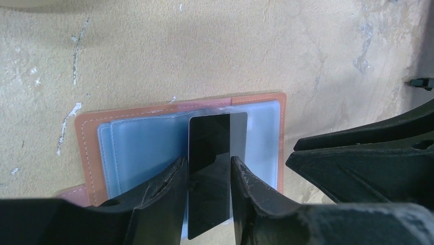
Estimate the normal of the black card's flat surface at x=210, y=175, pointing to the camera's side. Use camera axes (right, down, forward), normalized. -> (0.56, 0.17, -0.81)
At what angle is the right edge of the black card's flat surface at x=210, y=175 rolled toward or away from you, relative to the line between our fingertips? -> 35° away
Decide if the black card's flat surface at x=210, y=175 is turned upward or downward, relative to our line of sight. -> down
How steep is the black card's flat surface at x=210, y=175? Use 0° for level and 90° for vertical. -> 4°
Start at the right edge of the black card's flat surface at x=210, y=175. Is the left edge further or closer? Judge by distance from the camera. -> closer
